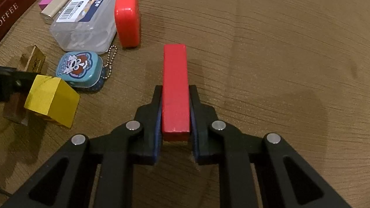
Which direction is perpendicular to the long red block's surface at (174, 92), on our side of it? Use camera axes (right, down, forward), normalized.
[0.02, -0.40, -0.91]
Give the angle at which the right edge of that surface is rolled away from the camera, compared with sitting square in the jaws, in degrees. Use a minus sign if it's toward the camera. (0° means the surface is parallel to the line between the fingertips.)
-1
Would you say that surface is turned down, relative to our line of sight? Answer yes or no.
no
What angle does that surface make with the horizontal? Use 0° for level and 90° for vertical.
5 deg
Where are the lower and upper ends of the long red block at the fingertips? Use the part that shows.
(174, 142) and (176, 43)
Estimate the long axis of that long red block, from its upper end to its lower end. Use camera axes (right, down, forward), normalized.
[0.02, 0.91, -0.41]
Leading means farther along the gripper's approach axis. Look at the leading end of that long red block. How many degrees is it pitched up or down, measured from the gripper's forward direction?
up by 30 deg
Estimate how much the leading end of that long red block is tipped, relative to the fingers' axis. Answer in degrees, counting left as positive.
-1
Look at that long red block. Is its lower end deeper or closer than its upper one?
closer
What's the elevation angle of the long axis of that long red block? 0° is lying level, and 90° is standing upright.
4 deg
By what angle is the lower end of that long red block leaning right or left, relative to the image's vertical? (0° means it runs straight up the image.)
left by 1 deg
